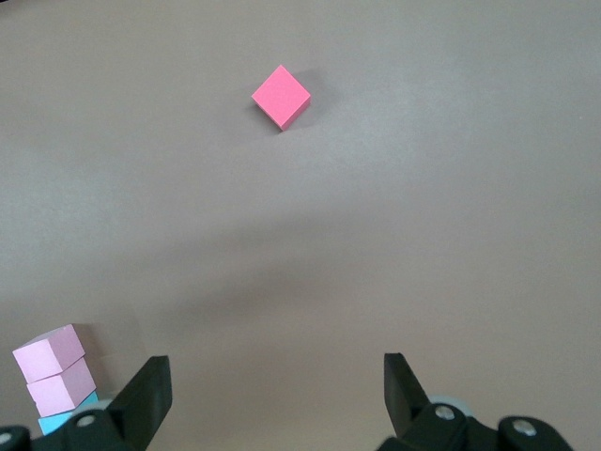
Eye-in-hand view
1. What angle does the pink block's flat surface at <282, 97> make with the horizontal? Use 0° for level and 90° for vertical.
1°
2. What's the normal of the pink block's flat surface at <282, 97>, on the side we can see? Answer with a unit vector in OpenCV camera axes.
(-0.04, 0.16, -0.99)
